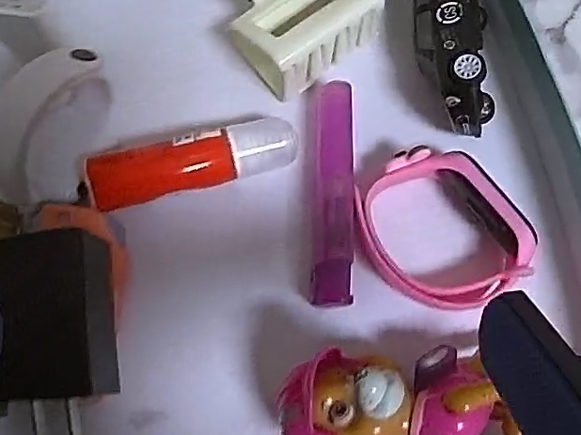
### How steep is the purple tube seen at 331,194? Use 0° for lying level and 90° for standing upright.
3 deg

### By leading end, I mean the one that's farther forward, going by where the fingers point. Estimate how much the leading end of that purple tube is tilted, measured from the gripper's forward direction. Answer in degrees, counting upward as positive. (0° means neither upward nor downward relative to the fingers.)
47

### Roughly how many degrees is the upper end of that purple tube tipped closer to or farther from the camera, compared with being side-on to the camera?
22 deg farther

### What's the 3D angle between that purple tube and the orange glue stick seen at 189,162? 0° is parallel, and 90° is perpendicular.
71 deg

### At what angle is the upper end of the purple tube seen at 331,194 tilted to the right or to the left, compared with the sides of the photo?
1 deg left

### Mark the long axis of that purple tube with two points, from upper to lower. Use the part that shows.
329,81 and 331,306

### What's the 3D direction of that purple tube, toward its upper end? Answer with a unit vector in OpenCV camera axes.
x=0.02, y=-0.94, z=0.33

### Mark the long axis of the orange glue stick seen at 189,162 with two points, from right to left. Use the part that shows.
295,135 and 82,189

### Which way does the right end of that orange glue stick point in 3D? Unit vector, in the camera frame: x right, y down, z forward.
x=0.95, y=-0.27, z=0.18

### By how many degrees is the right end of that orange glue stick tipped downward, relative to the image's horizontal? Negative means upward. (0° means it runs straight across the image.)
-14

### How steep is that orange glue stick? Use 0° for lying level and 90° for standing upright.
9 deg

